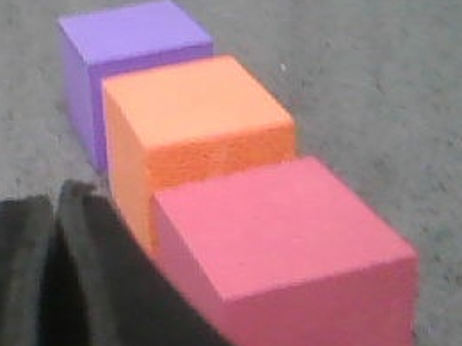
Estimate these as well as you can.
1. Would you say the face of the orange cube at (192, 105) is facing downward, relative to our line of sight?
No
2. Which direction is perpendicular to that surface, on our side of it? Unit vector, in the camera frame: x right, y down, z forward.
(-0.02, -0.84, -0.54)
